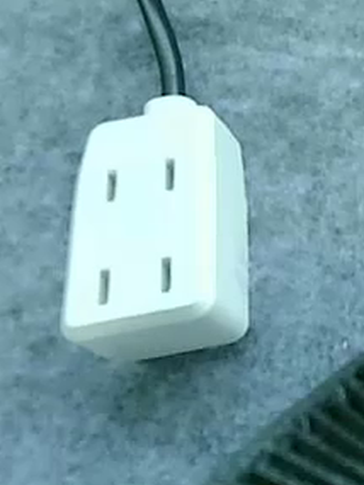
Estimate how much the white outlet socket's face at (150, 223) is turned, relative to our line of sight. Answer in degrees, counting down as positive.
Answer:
-24
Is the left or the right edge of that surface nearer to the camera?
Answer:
right
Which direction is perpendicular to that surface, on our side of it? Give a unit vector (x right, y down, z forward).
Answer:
x=-0.39, y=-0.35, z=-0.85
